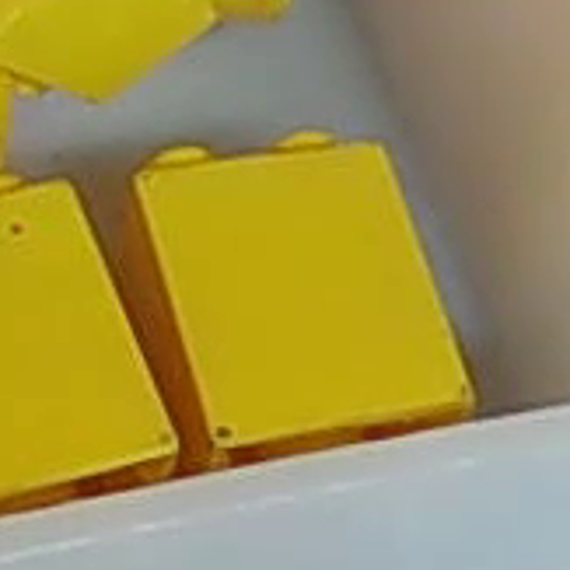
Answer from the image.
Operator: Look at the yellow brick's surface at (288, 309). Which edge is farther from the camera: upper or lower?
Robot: Upper.
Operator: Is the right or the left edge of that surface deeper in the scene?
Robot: Right.
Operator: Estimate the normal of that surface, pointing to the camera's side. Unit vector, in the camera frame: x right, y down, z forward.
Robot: (0.16, -0.52, -0.84)
